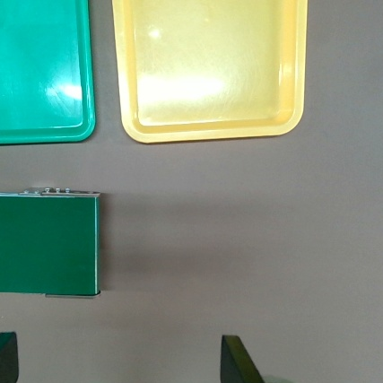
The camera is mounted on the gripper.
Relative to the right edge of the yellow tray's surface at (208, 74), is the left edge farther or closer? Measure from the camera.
Closer

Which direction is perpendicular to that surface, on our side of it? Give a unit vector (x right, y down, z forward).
(0.11, 0.16, -0.98)

